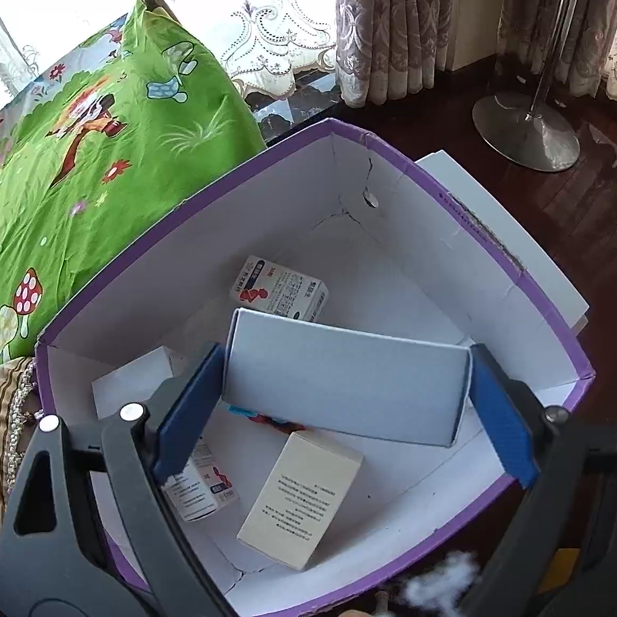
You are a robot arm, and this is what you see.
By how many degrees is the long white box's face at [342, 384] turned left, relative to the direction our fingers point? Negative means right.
4
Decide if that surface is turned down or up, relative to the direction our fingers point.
up
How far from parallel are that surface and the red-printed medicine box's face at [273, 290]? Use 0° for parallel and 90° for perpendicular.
13°
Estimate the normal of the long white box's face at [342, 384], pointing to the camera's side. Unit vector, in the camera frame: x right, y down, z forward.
[-0.17, -0.08, -0.98]
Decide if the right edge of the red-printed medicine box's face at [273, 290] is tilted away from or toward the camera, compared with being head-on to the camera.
toward
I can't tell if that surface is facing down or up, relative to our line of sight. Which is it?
up
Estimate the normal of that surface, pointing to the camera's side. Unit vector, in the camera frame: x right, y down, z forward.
[-0.19, -0.30, -0.94]
